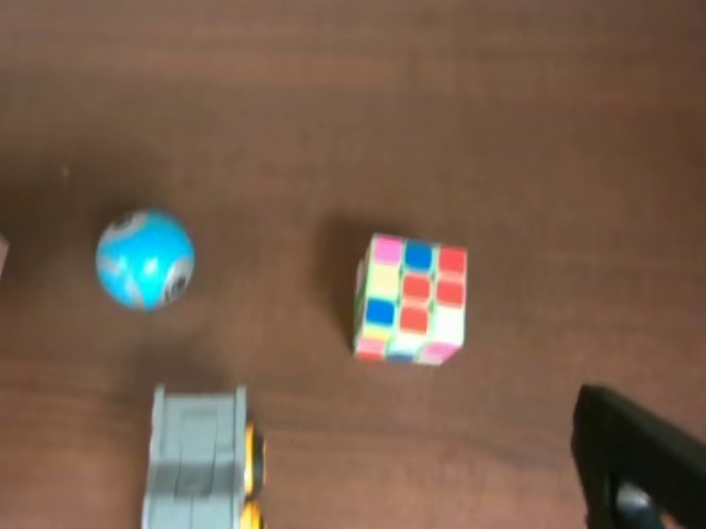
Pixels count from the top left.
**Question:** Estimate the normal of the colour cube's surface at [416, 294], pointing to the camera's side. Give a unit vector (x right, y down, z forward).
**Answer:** [0.14, -0.37, -0.92]

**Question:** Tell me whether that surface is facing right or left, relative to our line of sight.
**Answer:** Right.

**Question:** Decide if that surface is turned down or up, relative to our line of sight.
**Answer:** Up.

